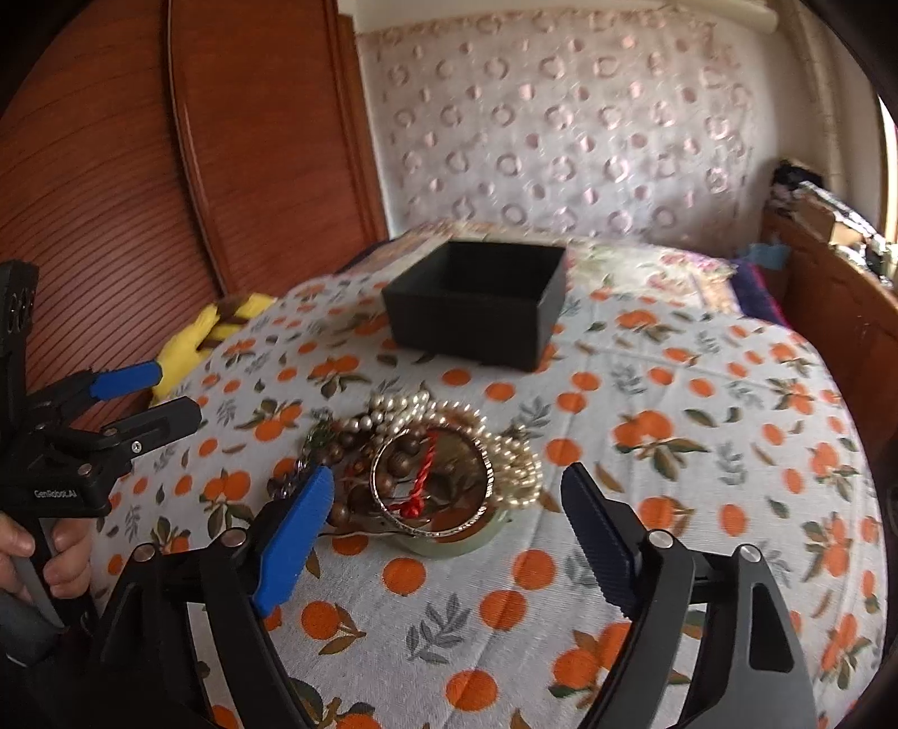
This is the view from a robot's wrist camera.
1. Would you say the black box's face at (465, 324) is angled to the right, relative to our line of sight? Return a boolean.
False
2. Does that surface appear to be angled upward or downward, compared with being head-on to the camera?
Down
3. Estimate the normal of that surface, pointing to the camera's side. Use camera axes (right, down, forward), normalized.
x=-0.43, y=0.60, z=-0.67
